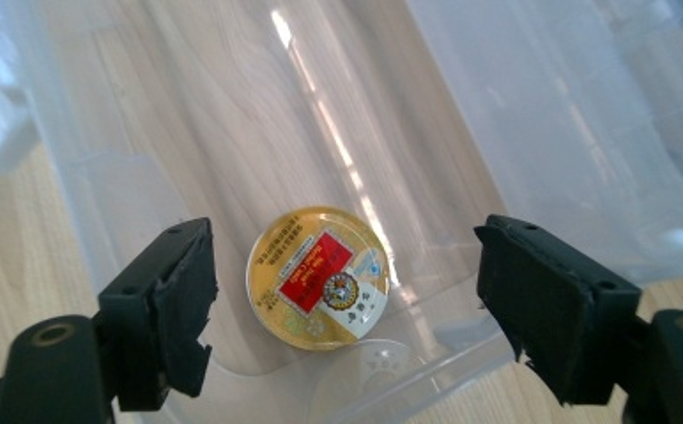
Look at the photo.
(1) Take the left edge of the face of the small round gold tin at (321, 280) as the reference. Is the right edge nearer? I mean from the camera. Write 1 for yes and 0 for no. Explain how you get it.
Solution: Normal (right, down, forward): [0.25, -0.19, -0.95]
Result: 0
